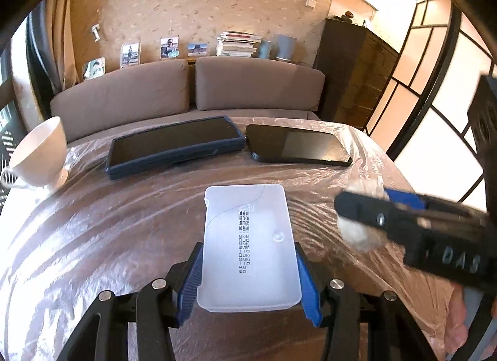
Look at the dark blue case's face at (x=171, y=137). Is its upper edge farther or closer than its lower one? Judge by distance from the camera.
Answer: farther
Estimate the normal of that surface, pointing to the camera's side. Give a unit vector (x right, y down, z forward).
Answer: [0.13, -0.70, -0.71]
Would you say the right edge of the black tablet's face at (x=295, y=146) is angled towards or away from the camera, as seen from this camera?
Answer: away
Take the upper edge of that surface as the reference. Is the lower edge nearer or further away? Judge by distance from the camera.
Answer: nearer
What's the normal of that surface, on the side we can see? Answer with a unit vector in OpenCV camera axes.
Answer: [0.15, -0.69, -0.71]
